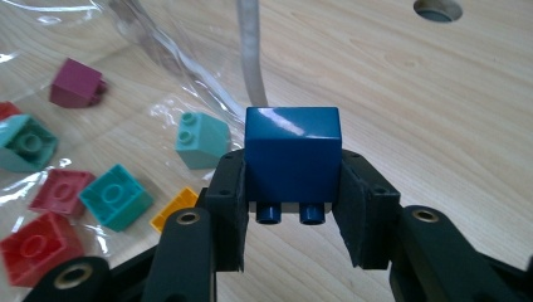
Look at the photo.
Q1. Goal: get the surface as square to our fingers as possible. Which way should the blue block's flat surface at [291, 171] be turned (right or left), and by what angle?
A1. Turn it 3 deg right.

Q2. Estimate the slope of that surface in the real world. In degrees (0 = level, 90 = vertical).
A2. 45 deg.

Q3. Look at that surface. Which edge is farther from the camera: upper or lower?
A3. Lower.

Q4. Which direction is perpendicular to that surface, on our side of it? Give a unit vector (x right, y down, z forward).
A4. [-0.04, 0.24, -0.97]

